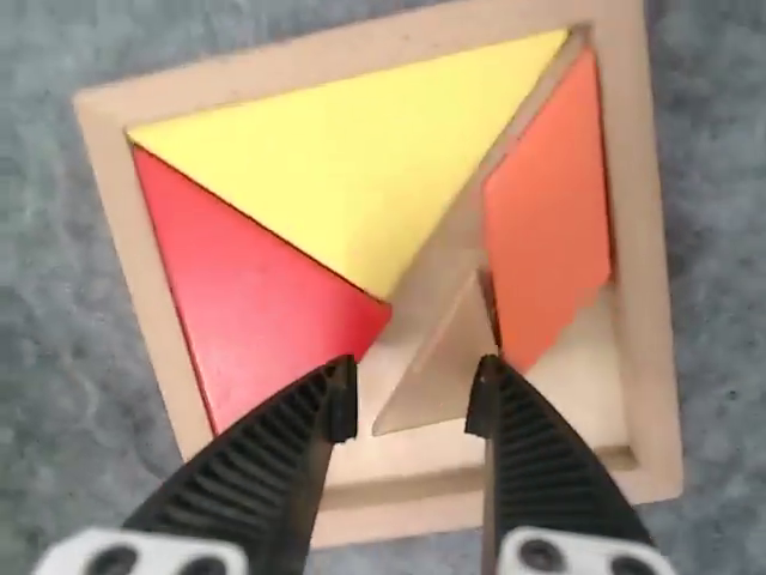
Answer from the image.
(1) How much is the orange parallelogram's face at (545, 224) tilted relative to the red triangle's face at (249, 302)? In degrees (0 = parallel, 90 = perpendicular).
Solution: 1°
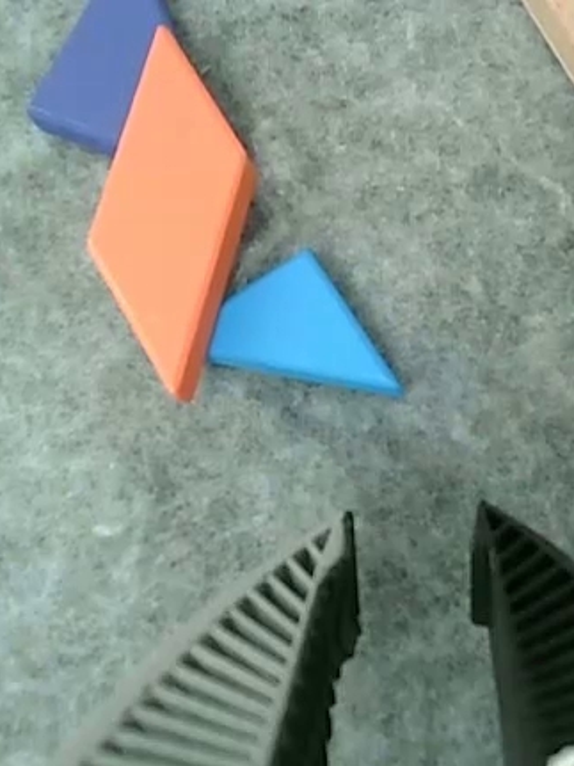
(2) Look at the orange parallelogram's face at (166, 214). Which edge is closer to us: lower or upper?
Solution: The lower edge
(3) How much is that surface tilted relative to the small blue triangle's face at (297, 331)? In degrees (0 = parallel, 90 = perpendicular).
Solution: 0°
